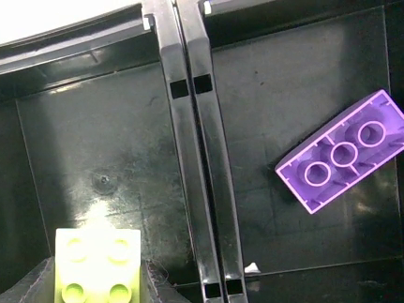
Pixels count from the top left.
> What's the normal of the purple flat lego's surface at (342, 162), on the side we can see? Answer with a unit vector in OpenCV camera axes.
[-0.03, -0.11, -0.99]
